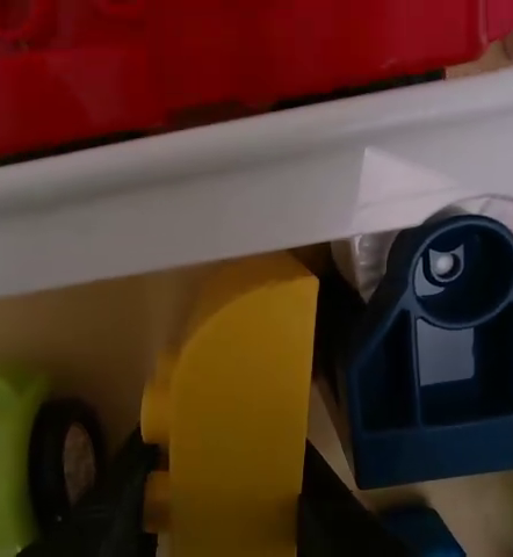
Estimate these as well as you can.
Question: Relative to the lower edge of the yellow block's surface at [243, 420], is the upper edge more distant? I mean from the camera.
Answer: no

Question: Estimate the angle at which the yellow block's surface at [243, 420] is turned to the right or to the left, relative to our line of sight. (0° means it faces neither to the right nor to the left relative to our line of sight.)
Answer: 0 degrees

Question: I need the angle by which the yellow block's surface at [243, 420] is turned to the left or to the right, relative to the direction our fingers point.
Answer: left by 4 degrees

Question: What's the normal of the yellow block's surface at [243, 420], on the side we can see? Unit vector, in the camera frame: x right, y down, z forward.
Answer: (0.03, 0.22, -0.97)

